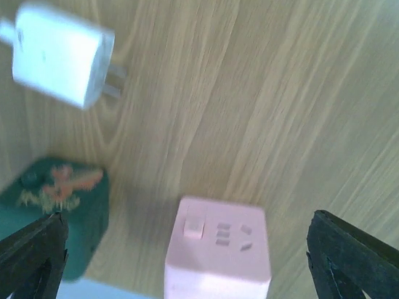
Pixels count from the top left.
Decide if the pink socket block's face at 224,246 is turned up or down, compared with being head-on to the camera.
up
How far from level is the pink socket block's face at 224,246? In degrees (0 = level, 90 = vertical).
89 deg
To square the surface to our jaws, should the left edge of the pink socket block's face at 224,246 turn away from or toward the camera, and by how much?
turn it 4 deg away from the camera
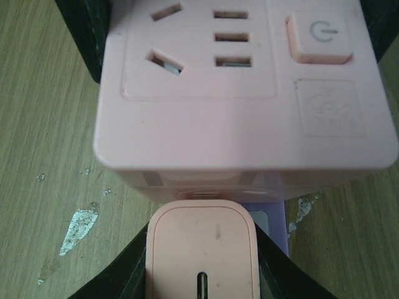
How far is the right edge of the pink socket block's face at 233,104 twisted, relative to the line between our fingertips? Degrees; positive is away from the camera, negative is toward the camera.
3
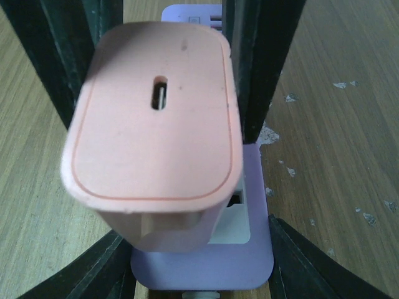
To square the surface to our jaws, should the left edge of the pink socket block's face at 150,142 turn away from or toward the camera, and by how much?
turn it 3 deg away from the camera
